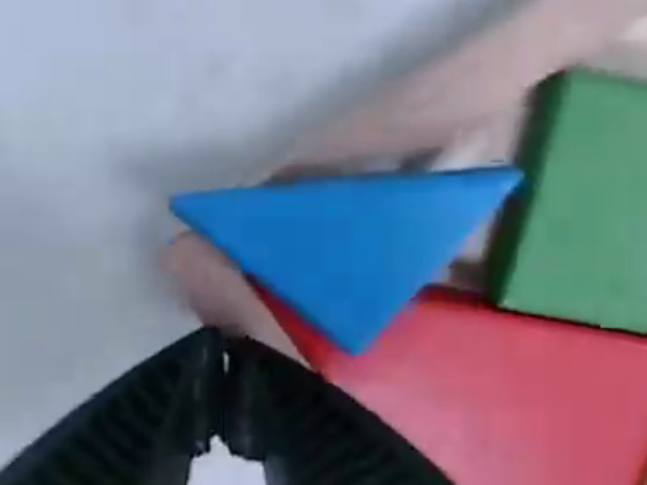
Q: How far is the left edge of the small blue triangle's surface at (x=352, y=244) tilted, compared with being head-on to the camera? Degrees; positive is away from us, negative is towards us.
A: -4
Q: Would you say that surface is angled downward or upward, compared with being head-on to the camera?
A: downward
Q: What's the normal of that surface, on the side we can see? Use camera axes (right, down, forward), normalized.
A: (0.03, 0.29, -0.96)
